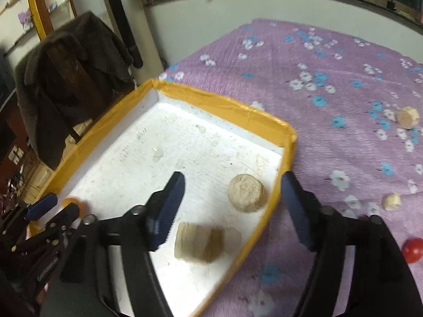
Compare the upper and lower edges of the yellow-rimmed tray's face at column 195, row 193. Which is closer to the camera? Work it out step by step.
Normal (right, down, forward): x=-0.17, y=-0.51, z=-0.84
Result: The lower edge
